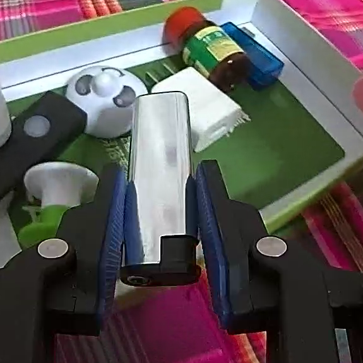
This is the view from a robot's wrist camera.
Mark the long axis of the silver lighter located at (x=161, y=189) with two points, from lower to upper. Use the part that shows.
(x=159, y=286) and (x=163, y=92)
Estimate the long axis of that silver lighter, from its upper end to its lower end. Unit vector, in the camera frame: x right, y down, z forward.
[0.01, 0.85, -0.53]
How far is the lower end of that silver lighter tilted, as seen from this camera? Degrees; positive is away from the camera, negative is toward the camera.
-33
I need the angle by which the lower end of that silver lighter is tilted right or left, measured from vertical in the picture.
Left by 1°.
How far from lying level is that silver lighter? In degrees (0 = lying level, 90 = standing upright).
2°.
